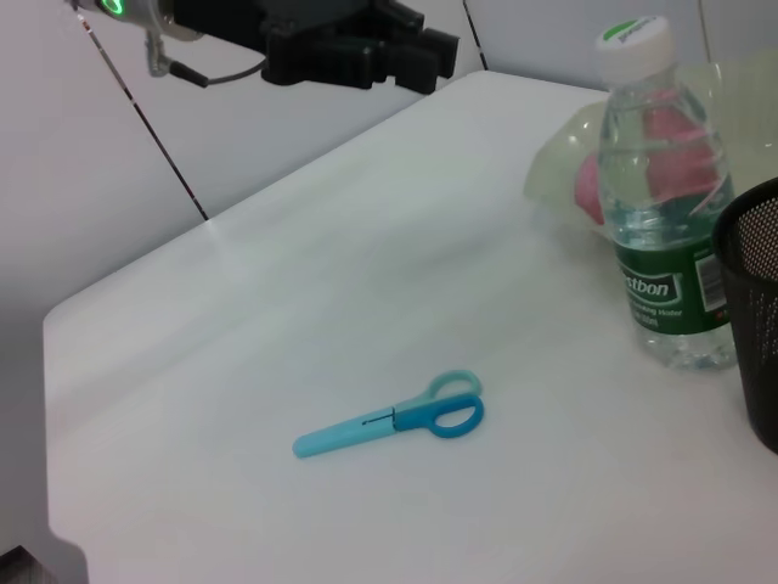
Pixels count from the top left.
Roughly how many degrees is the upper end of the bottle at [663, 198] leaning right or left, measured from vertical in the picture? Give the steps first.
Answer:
Ends: upper [641, 17]; lower [685, 371]
Result: left by 7 degrees
